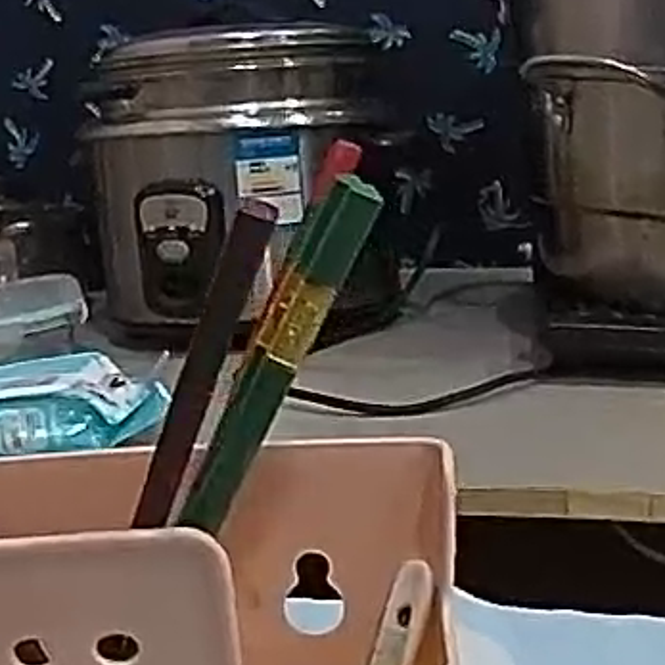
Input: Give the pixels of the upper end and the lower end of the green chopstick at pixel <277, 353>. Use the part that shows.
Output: <363, 180> and <195, 530>
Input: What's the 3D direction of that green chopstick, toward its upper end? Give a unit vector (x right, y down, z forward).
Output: [0.43, -0.89, -0.18]
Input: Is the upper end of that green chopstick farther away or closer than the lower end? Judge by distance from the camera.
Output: closer
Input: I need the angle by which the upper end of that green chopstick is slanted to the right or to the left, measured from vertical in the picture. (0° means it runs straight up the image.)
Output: 26 degrees right
